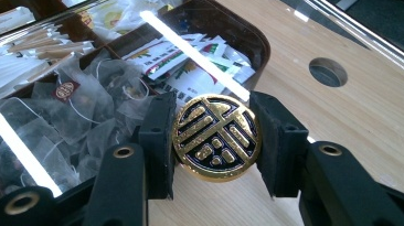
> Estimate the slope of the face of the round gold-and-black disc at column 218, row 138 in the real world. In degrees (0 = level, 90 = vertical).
13°
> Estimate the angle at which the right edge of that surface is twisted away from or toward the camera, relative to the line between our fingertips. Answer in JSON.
{"direction": "toward", "degrees": 2}
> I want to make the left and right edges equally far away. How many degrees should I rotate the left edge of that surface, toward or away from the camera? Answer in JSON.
{"turn": "away", "degrees": 5}
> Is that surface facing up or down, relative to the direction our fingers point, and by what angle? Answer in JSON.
{"direction": "up", "degrees": 41}
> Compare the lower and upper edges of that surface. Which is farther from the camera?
upper
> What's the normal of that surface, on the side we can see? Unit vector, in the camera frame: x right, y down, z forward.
[0.02, -0.31, -0.95]
